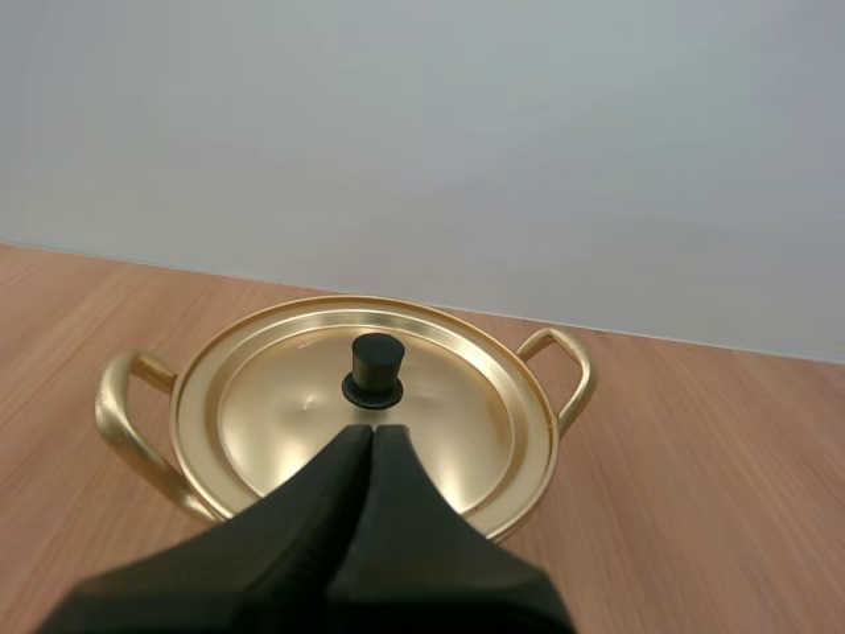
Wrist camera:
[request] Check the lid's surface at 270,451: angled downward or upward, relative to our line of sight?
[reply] Upward.
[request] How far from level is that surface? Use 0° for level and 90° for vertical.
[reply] 2°.
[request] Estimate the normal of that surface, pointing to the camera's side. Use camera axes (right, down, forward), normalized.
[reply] [0.19, -0.85, -0.50]
